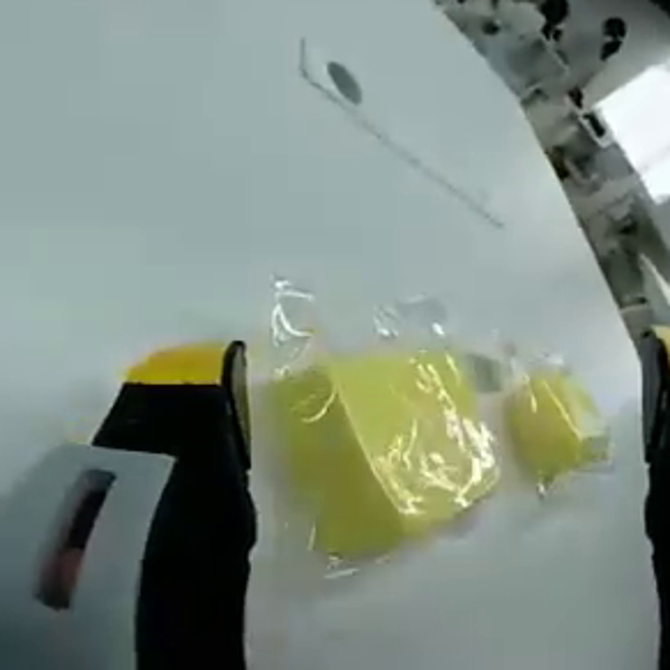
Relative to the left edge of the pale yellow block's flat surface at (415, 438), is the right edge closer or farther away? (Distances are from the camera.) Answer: farther away
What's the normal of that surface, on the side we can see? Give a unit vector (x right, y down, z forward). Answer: (0.68, -0.37, -0.63)
